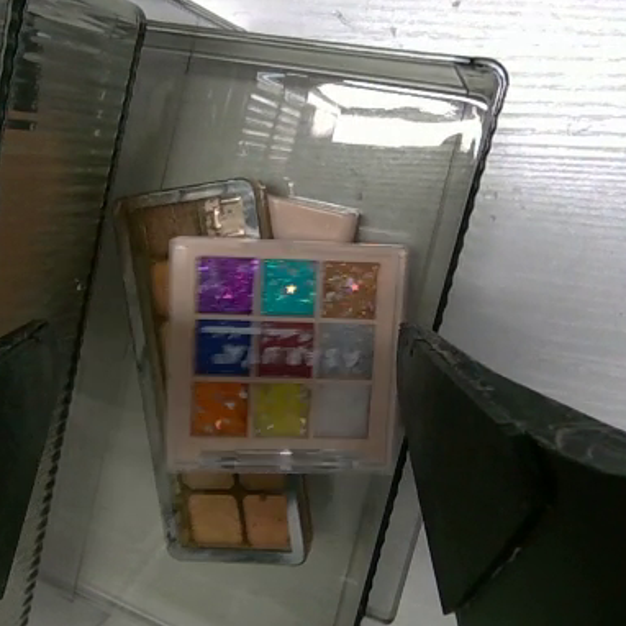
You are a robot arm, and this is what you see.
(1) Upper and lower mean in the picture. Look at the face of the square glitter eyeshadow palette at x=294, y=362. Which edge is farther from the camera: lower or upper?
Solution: The lower edge
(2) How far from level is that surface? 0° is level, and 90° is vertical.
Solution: 25°
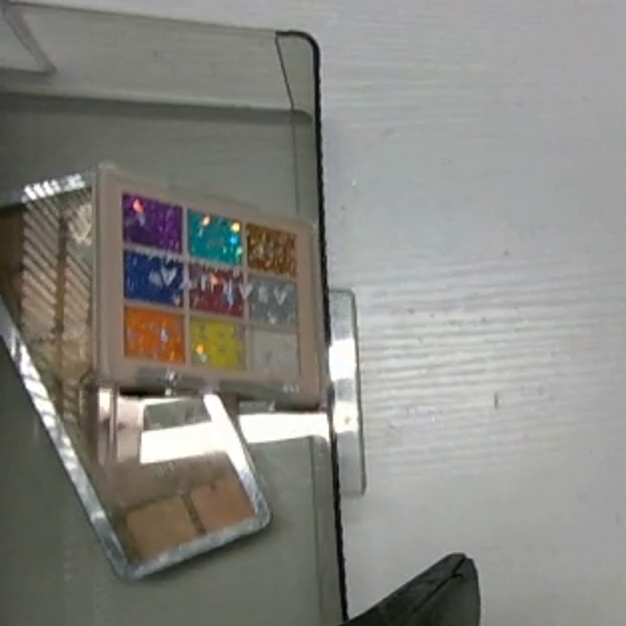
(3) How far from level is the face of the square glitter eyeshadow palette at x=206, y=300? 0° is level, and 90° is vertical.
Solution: 26°
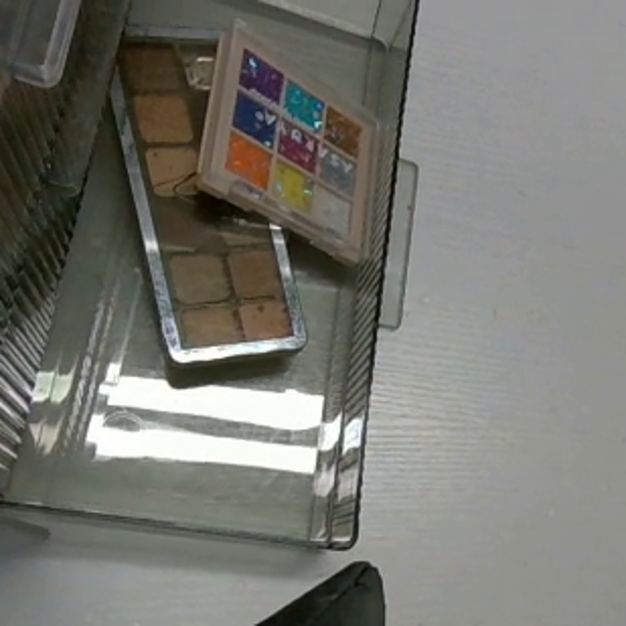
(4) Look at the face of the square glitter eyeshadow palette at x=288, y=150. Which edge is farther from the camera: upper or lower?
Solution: The upper edge
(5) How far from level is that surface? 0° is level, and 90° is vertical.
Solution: 27°
